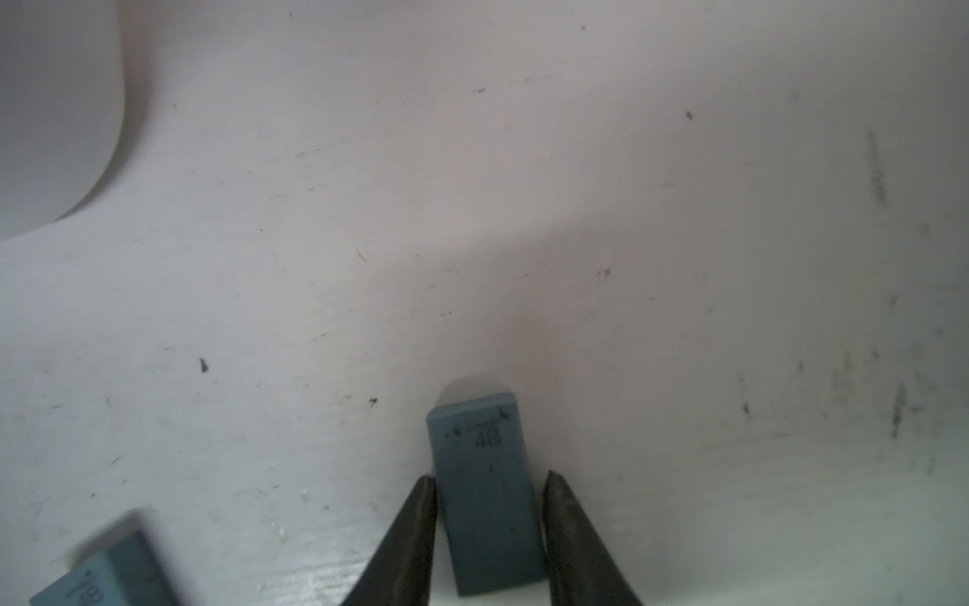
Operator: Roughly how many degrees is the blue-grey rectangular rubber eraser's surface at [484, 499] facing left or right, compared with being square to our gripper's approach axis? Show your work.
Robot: Normal (right, down, forward): [-0.02, -0.04, -1.00]
Fingers: [0.01, -0.45, 0.89]
Result: 1 degree left
